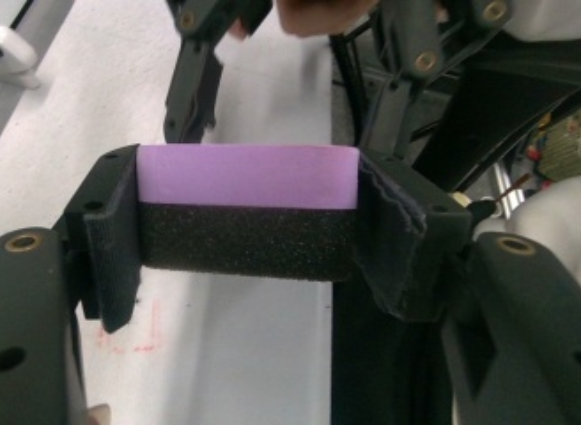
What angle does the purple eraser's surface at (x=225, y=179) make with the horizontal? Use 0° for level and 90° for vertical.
44°.
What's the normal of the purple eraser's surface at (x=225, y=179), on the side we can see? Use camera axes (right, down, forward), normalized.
(0.04, 0.19, -0.98)
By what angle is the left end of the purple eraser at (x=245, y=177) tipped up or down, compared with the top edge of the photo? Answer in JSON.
{"direction": "up", "degrees": 2}
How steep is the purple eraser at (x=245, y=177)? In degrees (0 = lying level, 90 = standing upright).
16°.
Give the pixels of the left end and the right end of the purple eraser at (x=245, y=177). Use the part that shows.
(x=137, y=173) and (x=356, y=181)
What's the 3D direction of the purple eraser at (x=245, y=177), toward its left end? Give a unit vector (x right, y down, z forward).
(-1.00, -0.04, -0.06)
